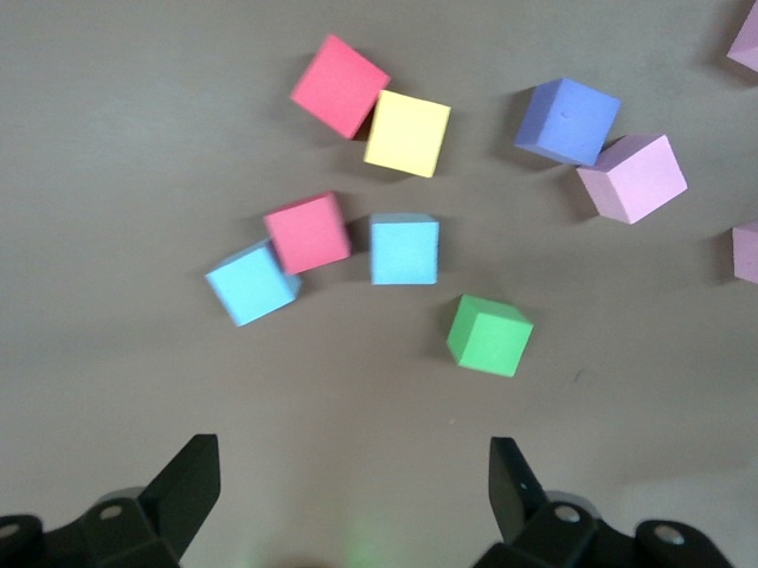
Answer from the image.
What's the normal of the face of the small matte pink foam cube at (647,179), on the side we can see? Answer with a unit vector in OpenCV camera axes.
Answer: x=0.05, y=0.30, z=-0.95
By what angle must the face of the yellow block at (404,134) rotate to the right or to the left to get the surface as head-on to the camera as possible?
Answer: turn it to the left by 7°
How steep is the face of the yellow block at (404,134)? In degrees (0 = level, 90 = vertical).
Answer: 0°
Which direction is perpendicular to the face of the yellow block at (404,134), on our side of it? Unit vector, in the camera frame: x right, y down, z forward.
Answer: x=0.07, y=0.29, z=-0.96
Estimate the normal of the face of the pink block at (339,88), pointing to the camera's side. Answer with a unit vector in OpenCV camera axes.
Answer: x=0.06, y=0.29, z=-0.95
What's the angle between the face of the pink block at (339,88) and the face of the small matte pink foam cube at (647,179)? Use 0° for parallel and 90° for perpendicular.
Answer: 0°
